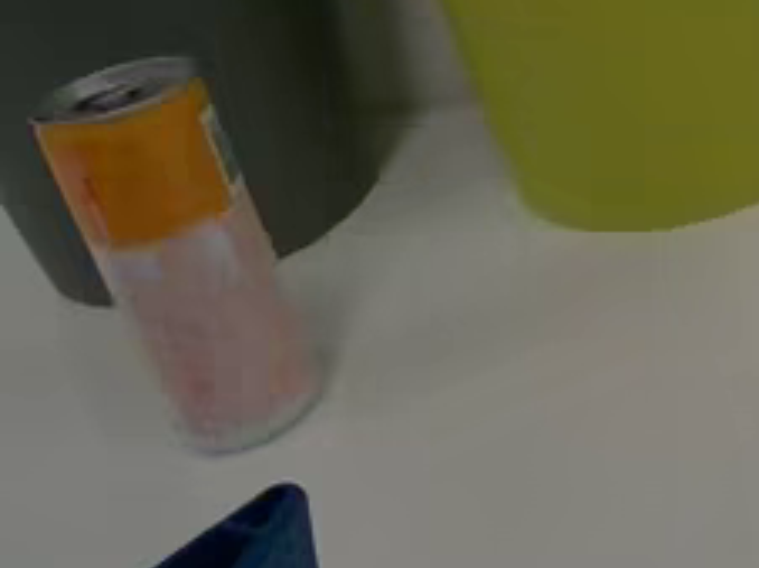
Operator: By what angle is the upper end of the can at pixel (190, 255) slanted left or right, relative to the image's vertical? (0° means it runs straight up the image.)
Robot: 22° left
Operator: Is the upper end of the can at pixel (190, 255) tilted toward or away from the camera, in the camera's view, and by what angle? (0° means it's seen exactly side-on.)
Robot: 24° toward
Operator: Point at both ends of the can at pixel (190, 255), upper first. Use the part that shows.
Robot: (113, 67) and (266, 438)
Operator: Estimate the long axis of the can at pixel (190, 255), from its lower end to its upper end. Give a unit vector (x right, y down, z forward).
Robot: [-0.29, -0.84, -0.45]
